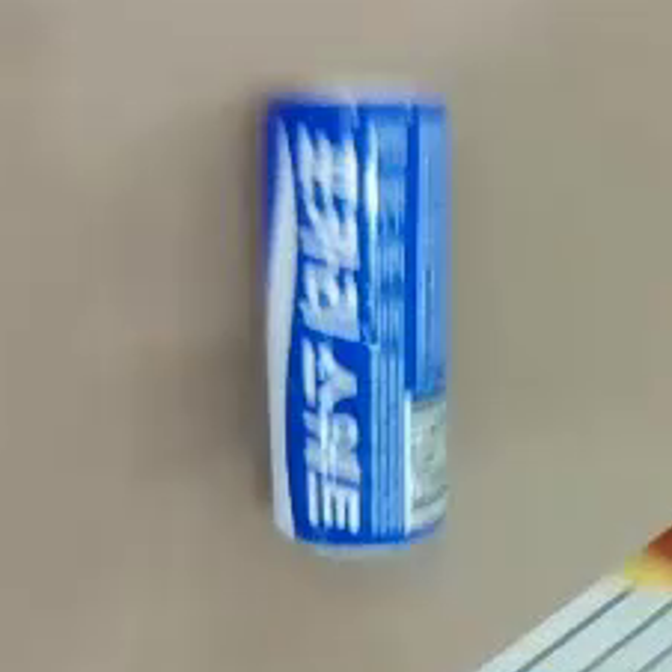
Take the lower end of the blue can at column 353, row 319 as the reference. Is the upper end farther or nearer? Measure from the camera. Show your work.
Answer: Ends: upper column 349, row 89; lower column 359, row 547
Axis, lower to upper (right, down, forward): (-0.03, -0.98, -0.17)
Result: Nearer
